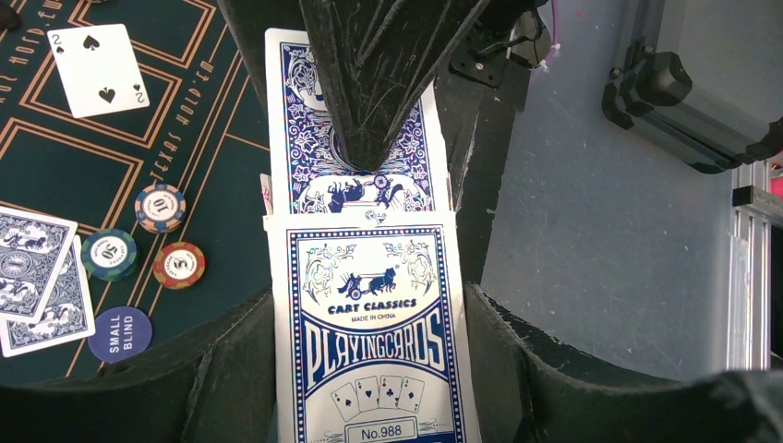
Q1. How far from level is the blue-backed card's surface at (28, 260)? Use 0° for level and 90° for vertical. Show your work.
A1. Normal (right, down, forward): (0.28, -0.19, -0.94)
Up: (0.29, -0.19, -0.94)
Result: 0°

